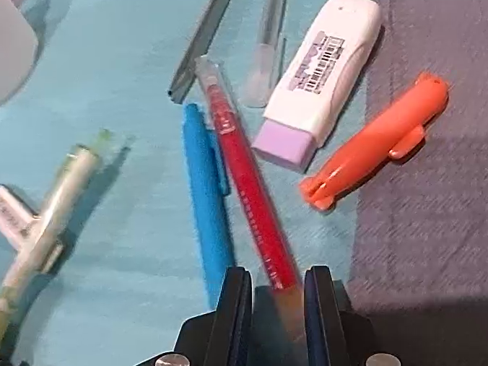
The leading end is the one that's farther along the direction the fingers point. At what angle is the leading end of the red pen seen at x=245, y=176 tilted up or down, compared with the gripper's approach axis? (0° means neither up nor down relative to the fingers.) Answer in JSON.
{"direction": "up", "degrees": 43}
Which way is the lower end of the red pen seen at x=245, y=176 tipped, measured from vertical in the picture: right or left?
right
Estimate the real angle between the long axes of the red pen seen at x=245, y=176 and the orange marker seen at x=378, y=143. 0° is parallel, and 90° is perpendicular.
73 degrees
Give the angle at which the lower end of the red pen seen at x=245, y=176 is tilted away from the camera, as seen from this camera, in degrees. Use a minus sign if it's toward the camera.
-33
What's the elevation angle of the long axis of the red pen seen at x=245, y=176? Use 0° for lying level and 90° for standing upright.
1 degree
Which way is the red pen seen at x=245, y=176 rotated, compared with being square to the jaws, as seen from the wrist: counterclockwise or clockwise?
counterclockwise
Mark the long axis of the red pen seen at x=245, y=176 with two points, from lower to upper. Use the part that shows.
x=291, y=295 and x=201, y=56
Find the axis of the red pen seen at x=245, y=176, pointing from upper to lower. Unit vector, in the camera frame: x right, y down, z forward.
(0.30, 0.81, -0.50)
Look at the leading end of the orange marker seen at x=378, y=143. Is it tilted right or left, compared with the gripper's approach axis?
right
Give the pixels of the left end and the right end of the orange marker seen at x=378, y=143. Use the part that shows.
x=308, y=203 and x=446, y=82
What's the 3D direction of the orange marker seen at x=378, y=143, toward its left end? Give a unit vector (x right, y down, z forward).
(-0.77, 0.64, -0.01)
